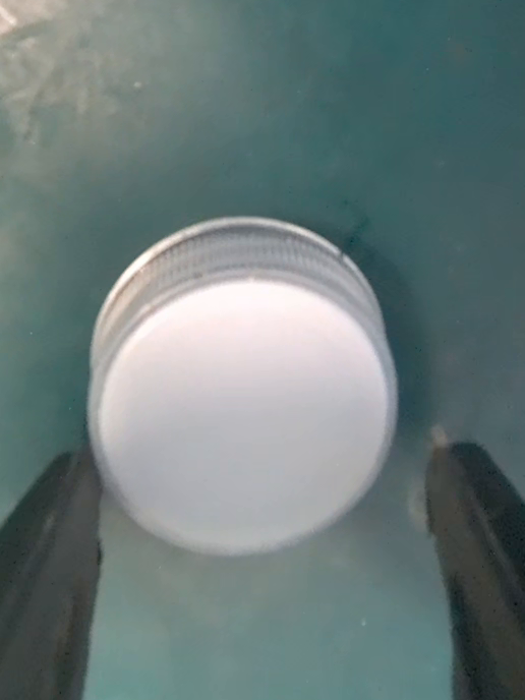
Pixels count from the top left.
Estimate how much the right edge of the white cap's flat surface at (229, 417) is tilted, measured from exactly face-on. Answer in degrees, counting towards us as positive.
-2

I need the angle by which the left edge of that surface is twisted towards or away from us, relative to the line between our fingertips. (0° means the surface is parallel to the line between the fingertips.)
towards by 4°

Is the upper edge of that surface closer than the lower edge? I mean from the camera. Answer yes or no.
yes

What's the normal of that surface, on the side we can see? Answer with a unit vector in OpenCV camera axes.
(0.08, 0.51, -0.85)

